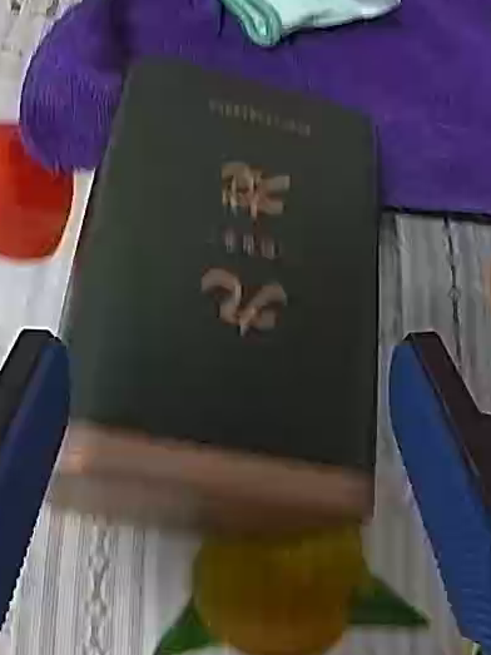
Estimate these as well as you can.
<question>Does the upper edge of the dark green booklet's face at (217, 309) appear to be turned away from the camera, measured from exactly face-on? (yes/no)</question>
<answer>yes</answer>
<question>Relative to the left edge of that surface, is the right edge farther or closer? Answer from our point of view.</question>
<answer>farther</answer>
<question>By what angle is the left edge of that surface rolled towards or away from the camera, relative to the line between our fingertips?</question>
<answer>towards the camera by 15 degrees</answer>
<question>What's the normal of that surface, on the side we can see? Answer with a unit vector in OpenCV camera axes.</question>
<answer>x=0.29, y=-0.37, z=-0.88</answer>
